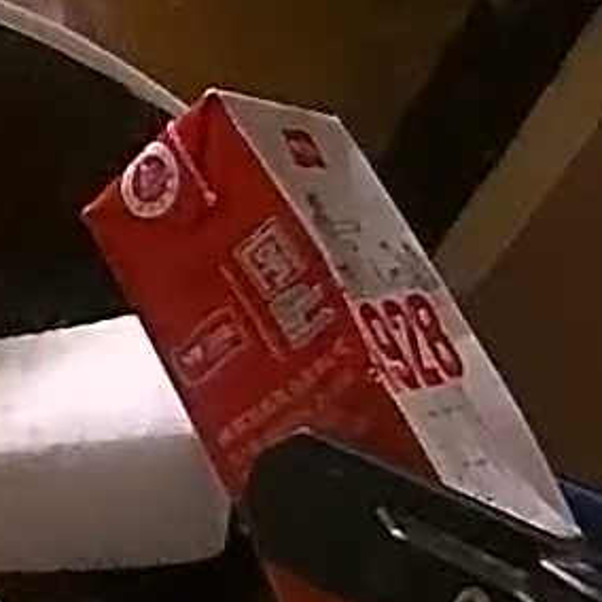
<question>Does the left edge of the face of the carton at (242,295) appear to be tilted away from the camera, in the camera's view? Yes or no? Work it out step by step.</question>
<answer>Normal (right, down, forward): x=-0.34, y=0.13, z=-0.93
Result: Yes</answer>
